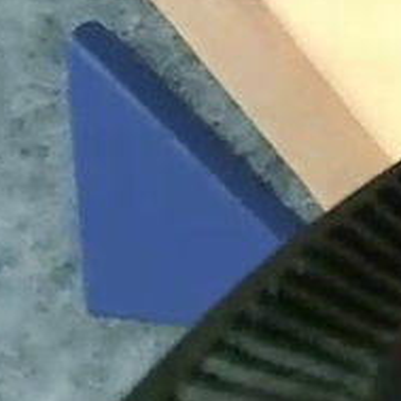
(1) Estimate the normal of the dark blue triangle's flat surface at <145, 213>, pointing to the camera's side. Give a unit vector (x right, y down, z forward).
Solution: x=-0.38, y=0.39, z=-0.83
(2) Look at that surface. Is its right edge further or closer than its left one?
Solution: Closer
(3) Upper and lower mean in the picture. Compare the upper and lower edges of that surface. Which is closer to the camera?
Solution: The upper edge
